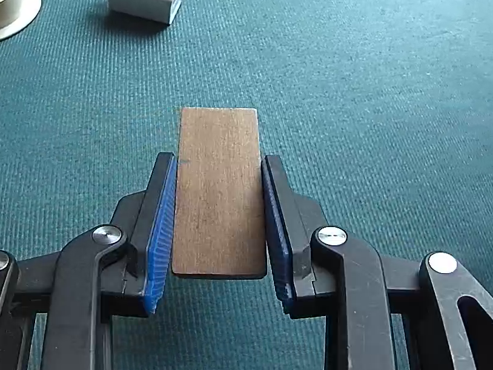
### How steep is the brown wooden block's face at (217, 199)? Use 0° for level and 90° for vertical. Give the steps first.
Normal (right, down, forward): (0.12, -0.37, -0.92)
Up: (0.15, -0.42, -0.89)
Result: 4°

